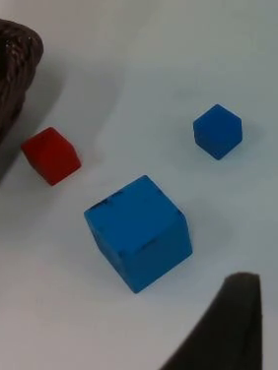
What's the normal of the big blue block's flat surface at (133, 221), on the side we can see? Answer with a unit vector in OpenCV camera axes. (-0.19, -0.60, -0.77)
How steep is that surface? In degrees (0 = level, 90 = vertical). 1 degree
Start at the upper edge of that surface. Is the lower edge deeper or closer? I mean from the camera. closer
